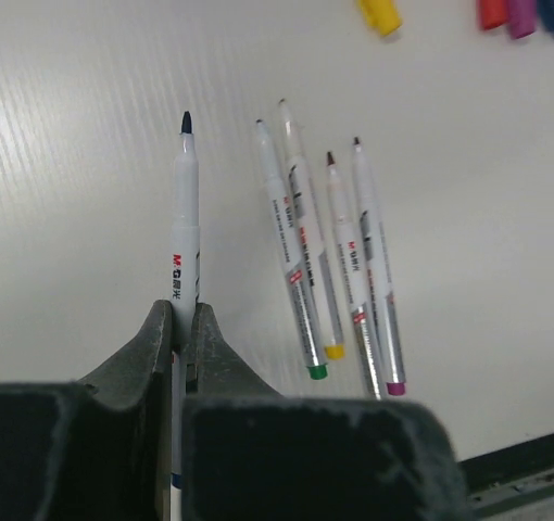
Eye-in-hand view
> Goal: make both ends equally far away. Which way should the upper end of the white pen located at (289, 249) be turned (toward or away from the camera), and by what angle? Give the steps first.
Ends: upper (259, 119); lower (320, 379)
Axis, lower to upper (right, down, forward): (-0.23, -0.97, -0.09)
Result: Turn it 4 degrees away from the camera.
